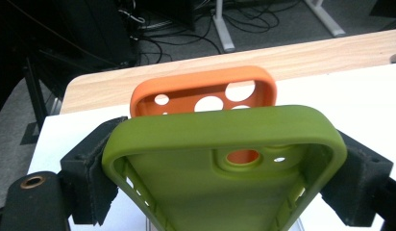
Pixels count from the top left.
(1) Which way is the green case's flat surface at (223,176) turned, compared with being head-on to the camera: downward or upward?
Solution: Downward.
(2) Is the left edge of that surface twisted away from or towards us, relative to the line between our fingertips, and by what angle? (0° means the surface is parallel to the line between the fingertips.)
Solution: Towards us by 1 deg.
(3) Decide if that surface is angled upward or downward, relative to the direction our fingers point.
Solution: Downward.
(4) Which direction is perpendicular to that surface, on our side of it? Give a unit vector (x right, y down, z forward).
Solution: [0.02, 0.66, -0.75]
